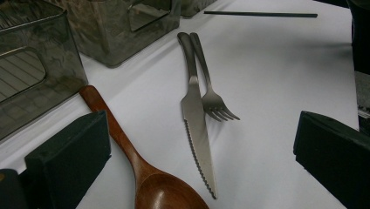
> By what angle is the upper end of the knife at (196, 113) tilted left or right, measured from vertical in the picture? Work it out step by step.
Ends: upper (186, 31); lower (207, 199)
Result: 7 degrees left.
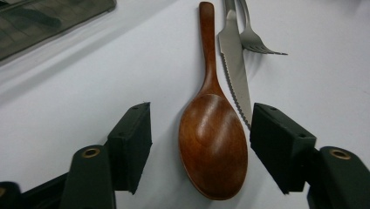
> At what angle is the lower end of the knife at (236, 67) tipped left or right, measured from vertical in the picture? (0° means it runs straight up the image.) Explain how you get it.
Ends: lower (246, 128); upper (224, 0)
Result: 9 degrees right.
